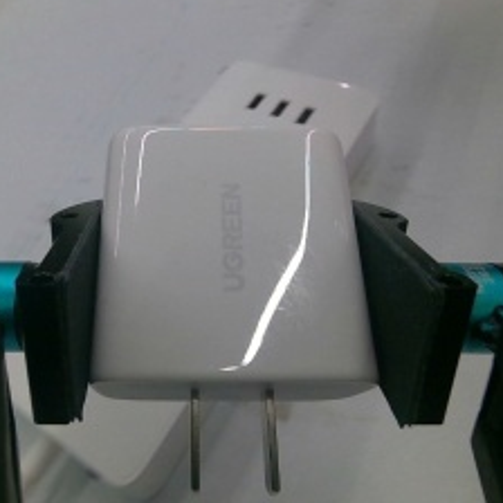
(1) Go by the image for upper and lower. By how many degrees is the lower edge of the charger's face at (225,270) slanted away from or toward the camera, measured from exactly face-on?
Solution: 16 deg toward
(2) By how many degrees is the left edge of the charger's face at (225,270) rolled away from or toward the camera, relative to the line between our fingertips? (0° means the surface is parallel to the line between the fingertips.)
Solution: 4 deg away
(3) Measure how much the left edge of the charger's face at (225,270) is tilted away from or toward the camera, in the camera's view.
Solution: 1 deg toward
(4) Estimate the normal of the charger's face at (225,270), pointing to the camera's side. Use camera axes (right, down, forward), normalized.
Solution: x=0.07, y=-0.31, z=-0.95
